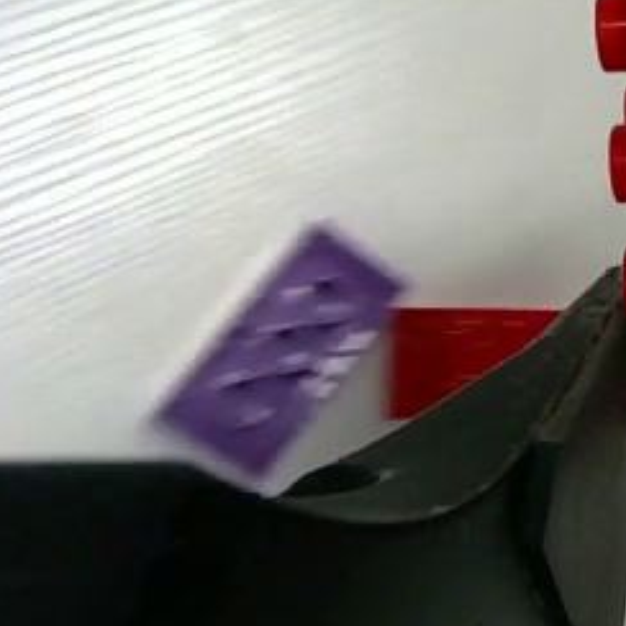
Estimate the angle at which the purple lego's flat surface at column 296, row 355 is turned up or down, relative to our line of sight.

Down by 2 degrees.

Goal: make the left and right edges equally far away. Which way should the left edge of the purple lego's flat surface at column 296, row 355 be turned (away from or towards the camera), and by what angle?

Turn it away from the camera by 9 degrees.

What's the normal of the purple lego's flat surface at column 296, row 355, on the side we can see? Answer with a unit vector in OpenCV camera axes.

x=0.17, y=0.00, z=-0.98

